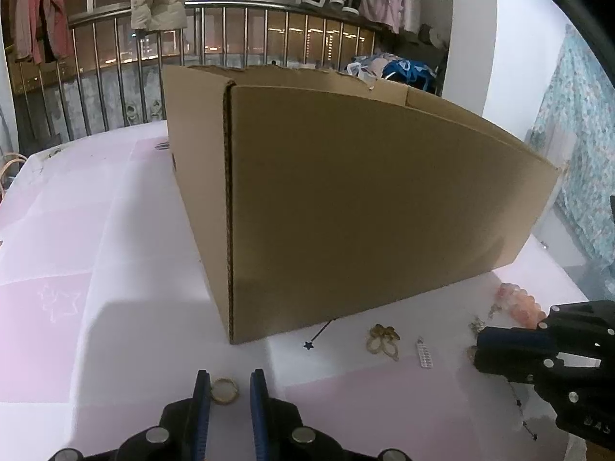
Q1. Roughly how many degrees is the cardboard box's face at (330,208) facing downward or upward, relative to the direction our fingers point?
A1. Down by 36°.

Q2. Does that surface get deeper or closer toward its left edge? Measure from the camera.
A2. Closer.

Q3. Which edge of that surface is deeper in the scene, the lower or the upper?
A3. Lower.

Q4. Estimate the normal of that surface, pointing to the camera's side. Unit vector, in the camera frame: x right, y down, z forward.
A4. x=0.42, y=0.58, z=-0.69

